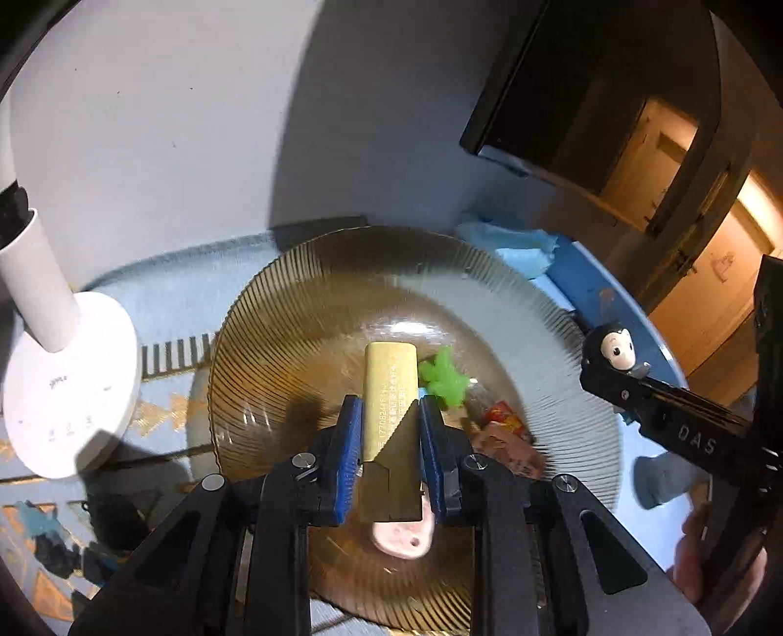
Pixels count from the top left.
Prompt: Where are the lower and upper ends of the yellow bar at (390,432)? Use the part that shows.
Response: (391,521) and (389,342)

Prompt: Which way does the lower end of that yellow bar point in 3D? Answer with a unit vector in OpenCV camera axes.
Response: x=0.02, y=0.81, z=-0.59

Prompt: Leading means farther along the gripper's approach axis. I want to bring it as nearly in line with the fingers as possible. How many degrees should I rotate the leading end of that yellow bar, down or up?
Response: turn it 40° down

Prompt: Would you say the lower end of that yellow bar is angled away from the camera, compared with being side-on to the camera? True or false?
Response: false

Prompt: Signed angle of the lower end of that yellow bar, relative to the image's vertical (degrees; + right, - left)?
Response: 1

